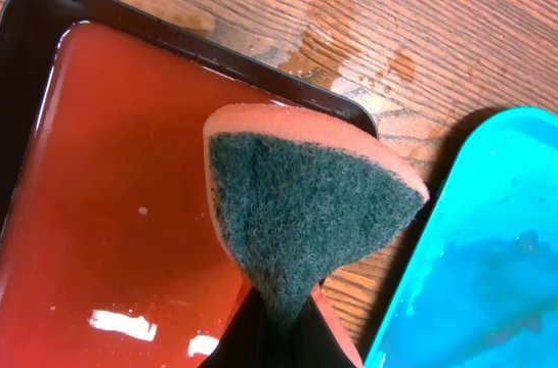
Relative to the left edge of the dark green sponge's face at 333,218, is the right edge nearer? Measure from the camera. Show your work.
Normal (right, down, forward): (0.19, 0.05, -0.98)
Result: No
